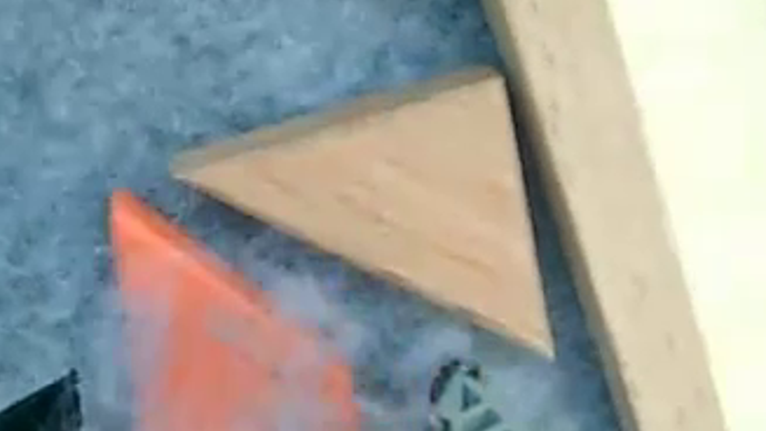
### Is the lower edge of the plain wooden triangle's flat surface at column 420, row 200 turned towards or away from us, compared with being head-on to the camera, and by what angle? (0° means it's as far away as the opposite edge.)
Away by 19°.

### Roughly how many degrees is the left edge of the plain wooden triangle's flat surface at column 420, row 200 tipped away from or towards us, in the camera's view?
Towards by 12°.

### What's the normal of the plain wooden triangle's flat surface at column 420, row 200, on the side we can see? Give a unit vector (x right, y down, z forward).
x=0.16, y=0.34, z=-0.93

